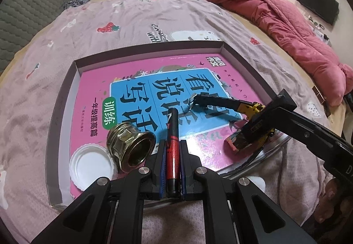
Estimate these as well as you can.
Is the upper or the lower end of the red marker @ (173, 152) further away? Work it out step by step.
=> Ends: lower (173, 197); upper (172, 107)
Axis, upper to lower (right, down, forward): (0.02, 0.85, -0.52)
Result: the upper end
